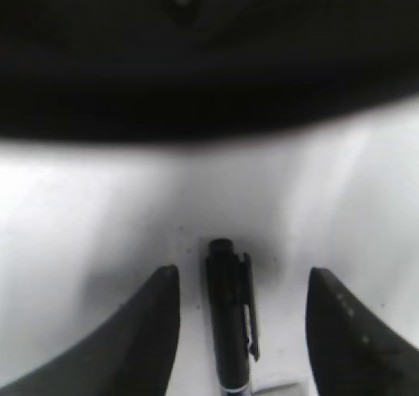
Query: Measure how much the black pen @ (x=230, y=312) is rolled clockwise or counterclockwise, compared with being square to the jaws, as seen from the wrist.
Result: CCW by 6°
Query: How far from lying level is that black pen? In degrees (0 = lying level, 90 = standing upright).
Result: 5°
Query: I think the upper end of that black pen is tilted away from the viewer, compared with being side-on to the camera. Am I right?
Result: no
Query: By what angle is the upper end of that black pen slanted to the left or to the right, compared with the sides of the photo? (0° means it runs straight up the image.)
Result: left by 6°
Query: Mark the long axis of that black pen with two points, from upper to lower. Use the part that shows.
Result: (x=223, y=238) and (x=239, y=395)
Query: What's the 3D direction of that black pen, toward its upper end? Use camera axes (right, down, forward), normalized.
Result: [-0.11, -0.95, -0.29]
